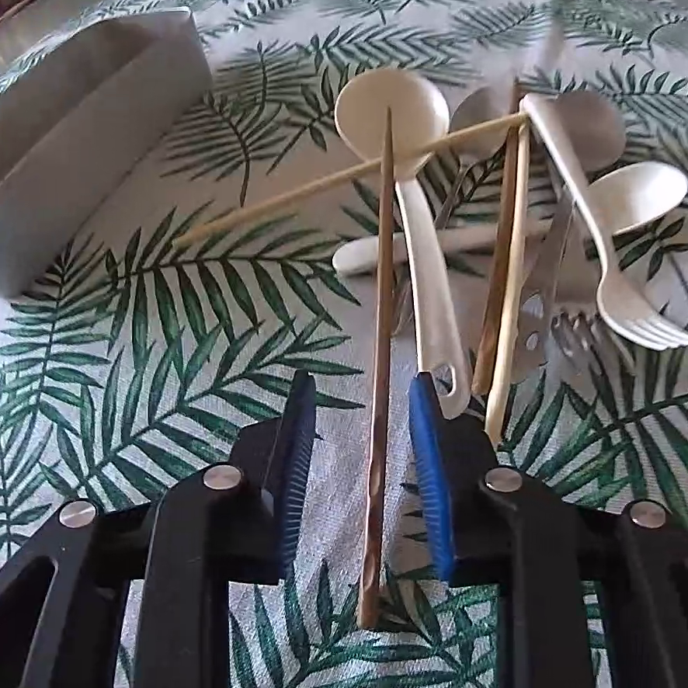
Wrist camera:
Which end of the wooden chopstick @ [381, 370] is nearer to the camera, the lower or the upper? lower
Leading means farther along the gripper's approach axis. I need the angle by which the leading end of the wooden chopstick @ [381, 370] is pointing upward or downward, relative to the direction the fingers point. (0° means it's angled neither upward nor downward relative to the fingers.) up by 43 degrees
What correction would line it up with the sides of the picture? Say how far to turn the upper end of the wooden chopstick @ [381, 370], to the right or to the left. turn it left by 2 degrees
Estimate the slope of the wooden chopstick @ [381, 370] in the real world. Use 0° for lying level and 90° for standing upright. 5 degrees
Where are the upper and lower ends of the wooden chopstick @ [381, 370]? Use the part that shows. [388, 107] and [368, 628]
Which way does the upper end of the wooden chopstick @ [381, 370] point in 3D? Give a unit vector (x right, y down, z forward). [0.07, -0.91, 0.40]
